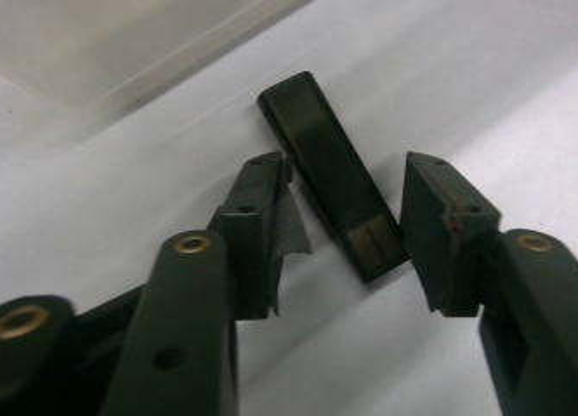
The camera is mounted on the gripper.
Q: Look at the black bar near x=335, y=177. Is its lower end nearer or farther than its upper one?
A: Nearer.
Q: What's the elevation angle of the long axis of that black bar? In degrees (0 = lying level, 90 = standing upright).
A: 4 deg.
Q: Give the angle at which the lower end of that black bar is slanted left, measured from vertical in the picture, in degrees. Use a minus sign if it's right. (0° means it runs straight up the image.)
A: -30
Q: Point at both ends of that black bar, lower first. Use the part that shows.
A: x=389, y=271 and x=280, y=81
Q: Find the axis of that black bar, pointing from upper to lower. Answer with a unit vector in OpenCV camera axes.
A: (0.48, 0.87, -0.13)
